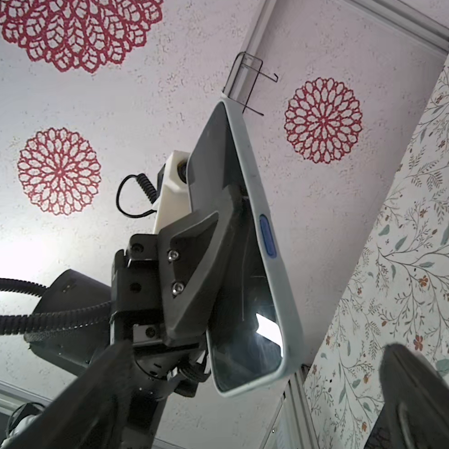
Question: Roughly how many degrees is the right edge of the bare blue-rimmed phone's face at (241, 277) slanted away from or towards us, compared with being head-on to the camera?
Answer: Towards us by 58 degrees.

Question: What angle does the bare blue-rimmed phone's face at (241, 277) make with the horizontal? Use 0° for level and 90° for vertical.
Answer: 31 degrees.

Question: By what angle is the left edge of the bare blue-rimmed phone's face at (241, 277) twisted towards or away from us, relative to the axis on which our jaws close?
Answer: Away from us by 55 degrees.

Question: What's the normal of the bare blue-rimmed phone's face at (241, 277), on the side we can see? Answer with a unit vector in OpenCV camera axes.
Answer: x=-0.87, y=-0.09, z=-0.48

